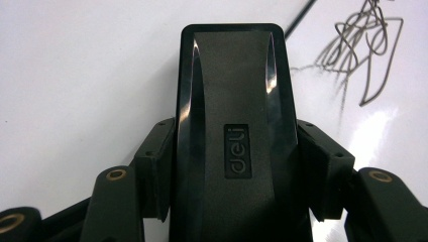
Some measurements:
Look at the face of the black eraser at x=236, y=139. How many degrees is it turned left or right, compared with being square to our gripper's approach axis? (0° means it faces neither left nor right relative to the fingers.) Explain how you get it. Normal (right, down, forward): x=0.00, y=-0.31, z=-0.95
Fingers: x=0.00, y=-0.30, z=0.95
Result: 0°.
